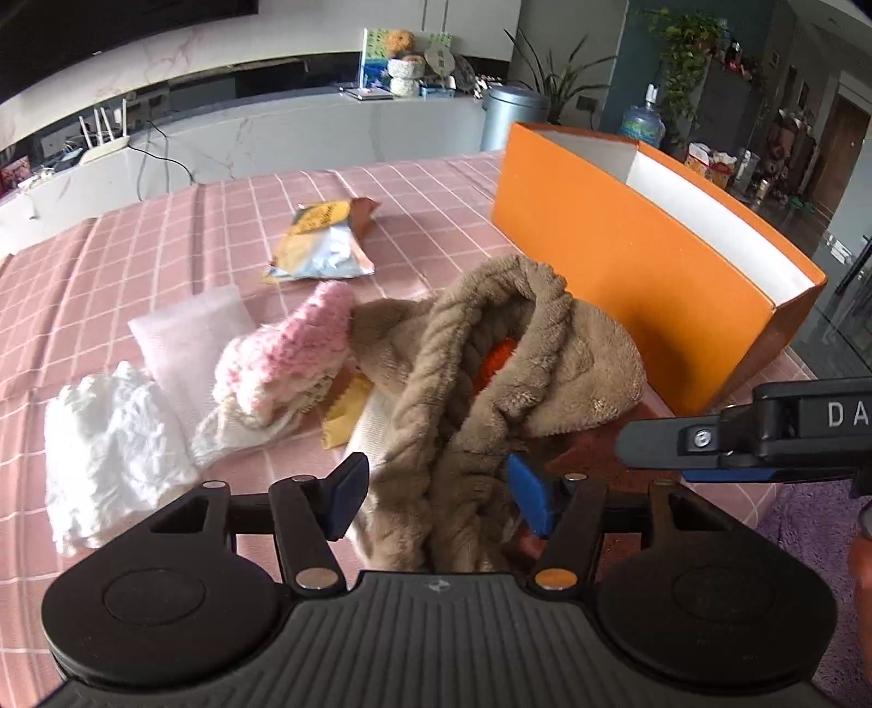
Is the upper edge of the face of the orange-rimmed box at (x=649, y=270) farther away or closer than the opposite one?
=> Closer
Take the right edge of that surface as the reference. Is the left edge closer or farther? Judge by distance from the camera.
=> Farther
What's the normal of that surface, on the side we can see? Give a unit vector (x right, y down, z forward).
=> (-0.90, 0.25, -0.37)
